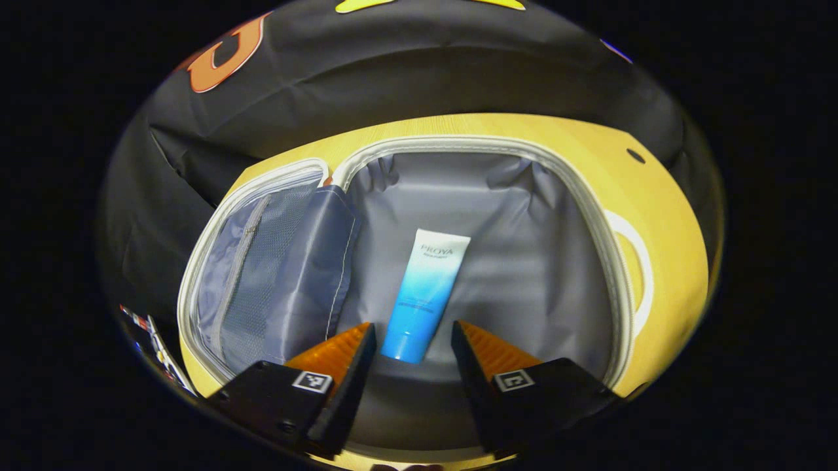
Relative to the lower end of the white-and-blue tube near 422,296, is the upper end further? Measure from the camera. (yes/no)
Yes.

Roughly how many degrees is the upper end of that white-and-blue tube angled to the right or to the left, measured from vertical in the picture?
18° right.

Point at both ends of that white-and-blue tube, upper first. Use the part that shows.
442,230 and 400,361

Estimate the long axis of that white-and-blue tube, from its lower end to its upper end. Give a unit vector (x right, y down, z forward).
x=0.27, y=-0.82, z=0.51

